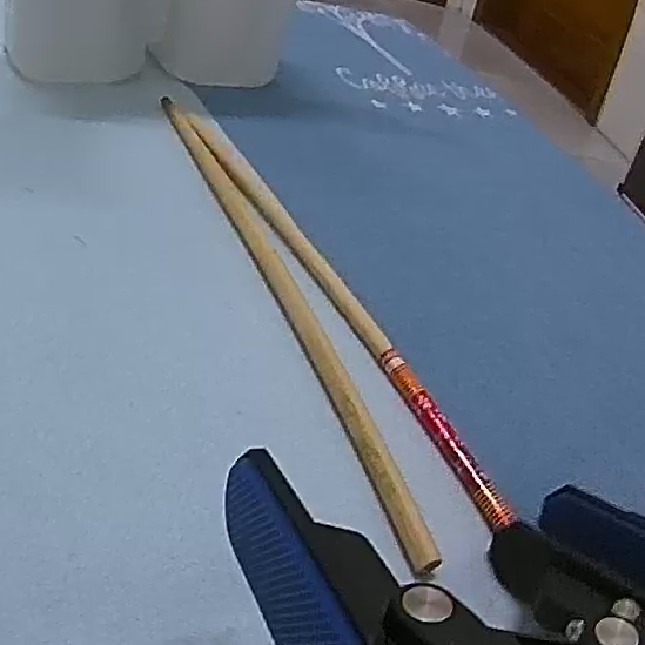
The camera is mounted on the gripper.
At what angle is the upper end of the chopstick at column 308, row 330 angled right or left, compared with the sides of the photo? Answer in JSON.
{"direction": "left", "degrees": 29}
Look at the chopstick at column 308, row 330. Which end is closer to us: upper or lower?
Lower
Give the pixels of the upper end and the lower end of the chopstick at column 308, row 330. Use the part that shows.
column 164, row 98 and column 430, row 572
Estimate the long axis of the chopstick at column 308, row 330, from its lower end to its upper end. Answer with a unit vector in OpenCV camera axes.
[-0.42, -0.69, 0.59]
